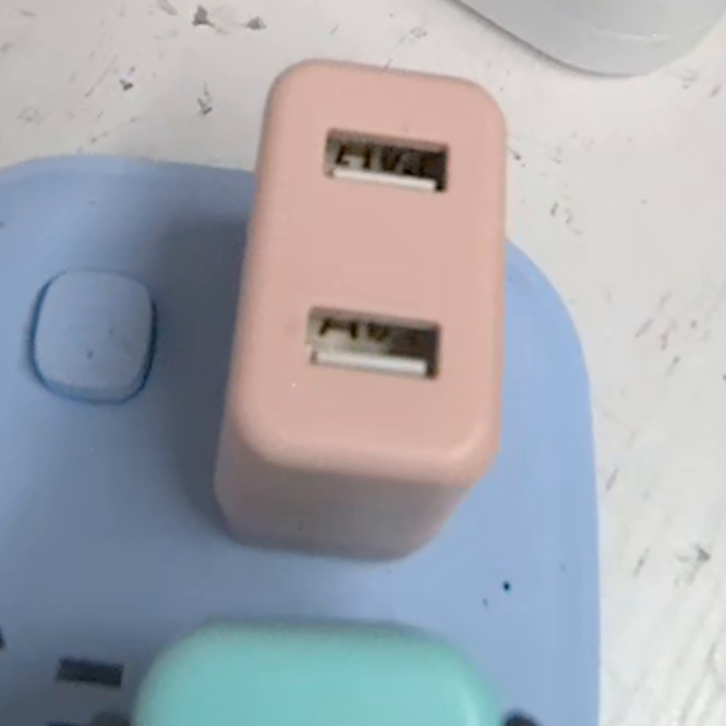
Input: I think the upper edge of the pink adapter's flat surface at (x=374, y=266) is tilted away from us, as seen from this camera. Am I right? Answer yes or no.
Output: Yes
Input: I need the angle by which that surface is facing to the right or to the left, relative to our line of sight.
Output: Right by 7°
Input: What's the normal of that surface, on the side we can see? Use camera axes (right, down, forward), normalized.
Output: x=0.10, y=-0.28, z=-0.96
